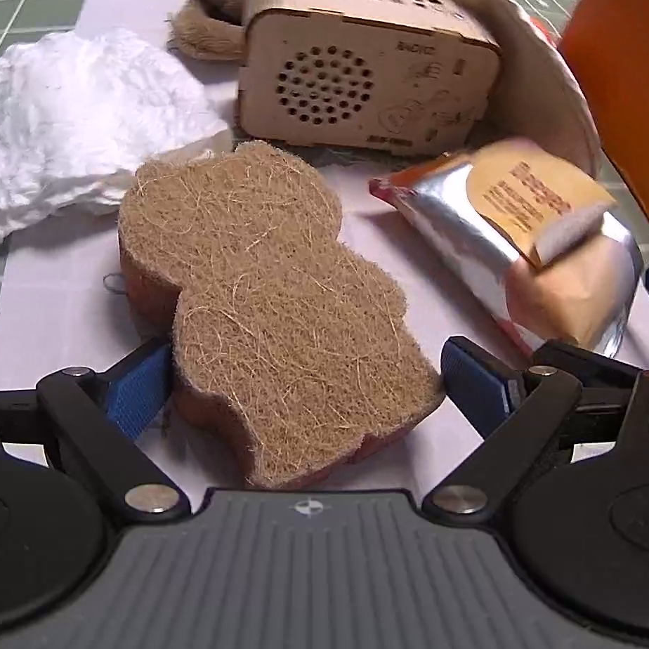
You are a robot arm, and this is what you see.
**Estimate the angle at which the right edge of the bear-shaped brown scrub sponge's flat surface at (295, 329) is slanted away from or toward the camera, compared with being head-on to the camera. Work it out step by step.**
Normal (right, down, forward): x=0.14, y=-0.48, z=-0.87
Result: Away by 6°

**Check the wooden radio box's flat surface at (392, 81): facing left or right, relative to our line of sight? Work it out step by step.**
Normal (right, down, forward): x=0.07, y=0.86, z=-0.50
Result: Right

